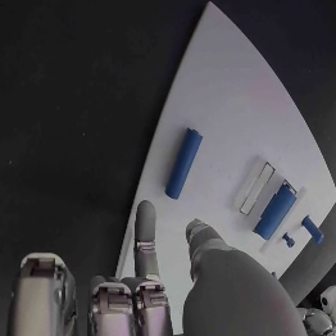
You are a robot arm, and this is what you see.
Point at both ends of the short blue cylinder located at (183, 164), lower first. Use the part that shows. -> (170, 197) and (196, 131)
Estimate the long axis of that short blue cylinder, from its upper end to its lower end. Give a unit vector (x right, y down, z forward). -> x=-0.38, y=0.89, z=0.26
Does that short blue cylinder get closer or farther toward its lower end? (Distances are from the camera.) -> Farther.
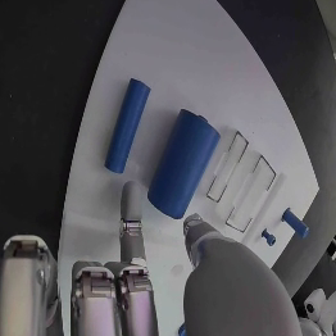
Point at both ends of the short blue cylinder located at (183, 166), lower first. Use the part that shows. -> (162, 212) and (204, 119)
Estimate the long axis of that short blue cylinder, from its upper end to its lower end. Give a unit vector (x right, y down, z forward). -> x=-0.46, y=0.88, z=0.12
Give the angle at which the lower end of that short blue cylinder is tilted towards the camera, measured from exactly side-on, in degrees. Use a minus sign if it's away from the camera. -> -4
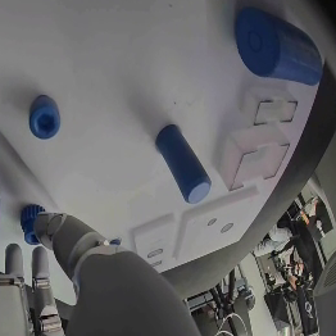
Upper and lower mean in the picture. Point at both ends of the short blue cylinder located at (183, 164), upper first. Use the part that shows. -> (162, 130) and (202, 200)
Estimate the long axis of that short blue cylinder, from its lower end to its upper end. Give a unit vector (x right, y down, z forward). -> x=-0.45, y=-0.69, z=0.56
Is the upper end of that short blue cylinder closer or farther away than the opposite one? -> Farther away.
